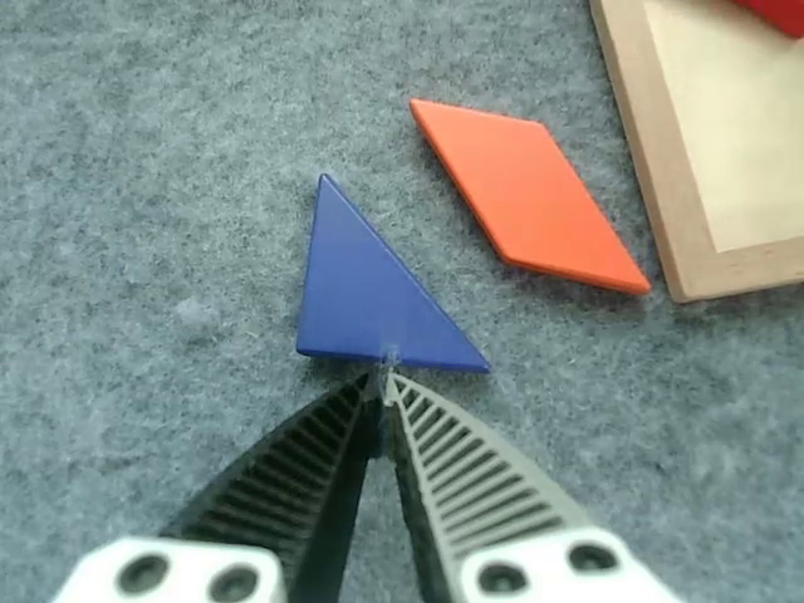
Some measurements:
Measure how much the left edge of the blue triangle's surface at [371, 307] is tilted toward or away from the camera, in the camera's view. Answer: away by 8 degrees
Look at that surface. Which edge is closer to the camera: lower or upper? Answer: lower
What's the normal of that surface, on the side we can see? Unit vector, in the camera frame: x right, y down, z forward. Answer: x=-0.08, y=-0.17, z=-0.98
